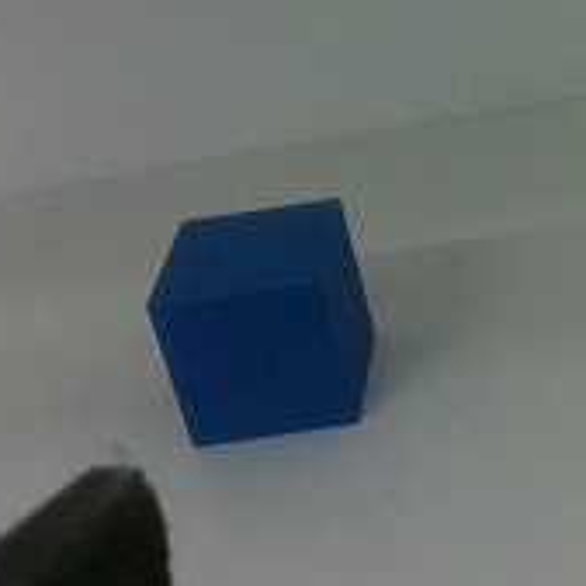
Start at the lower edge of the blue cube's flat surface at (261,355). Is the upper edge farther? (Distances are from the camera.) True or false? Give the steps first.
Normal (right, down, forward): (-0.06, 0.58, -0.81)
Result: False
